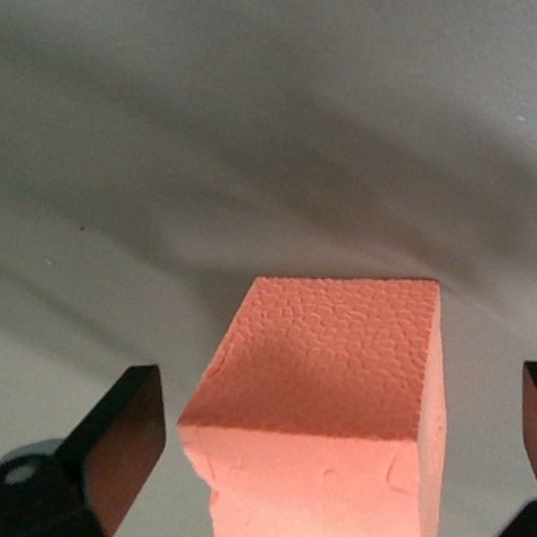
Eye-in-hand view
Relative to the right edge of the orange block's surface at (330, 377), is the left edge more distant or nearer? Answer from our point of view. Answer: More distant
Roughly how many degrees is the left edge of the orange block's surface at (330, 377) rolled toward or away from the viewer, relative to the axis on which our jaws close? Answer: 5° away from the viewer
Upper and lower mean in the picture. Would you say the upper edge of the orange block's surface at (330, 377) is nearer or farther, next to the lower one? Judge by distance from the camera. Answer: Farther
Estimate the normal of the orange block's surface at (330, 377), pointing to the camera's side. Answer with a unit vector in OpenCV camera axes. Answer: [-0.18, -0.81, -0.56]
